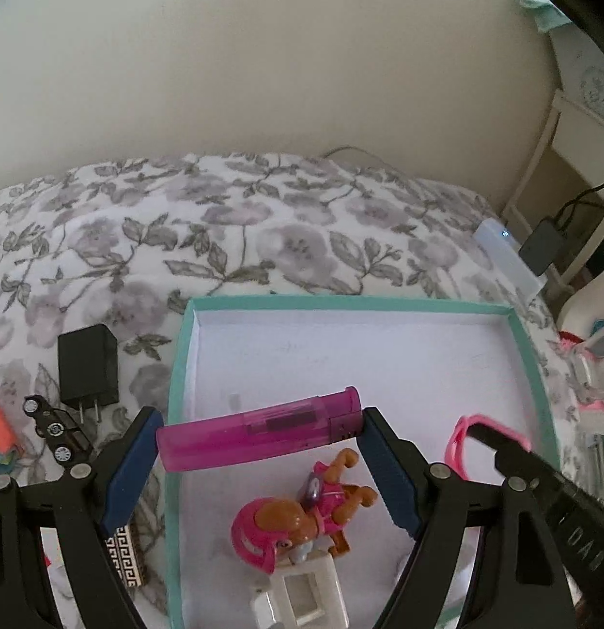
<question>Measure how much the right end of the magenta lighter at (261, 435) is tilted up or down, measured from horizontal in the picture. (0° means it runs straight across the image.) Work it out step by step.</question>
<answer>Ends: right (362, 408); left (158, 455)
Result: up by 13 degrees</answer>
